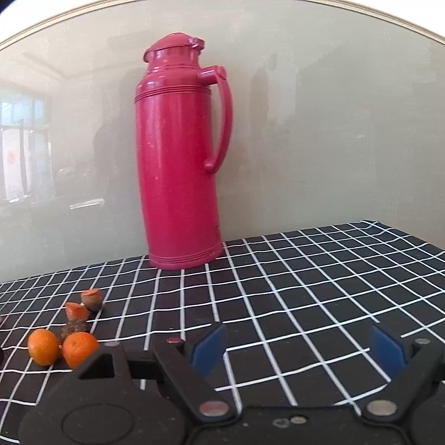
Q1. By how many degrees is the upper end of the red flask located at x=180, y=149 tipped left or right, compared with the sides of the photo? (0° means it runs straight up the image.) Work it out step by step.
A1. Ends: upper x=188, y=32; lower x=187, y=268
Result: 0°

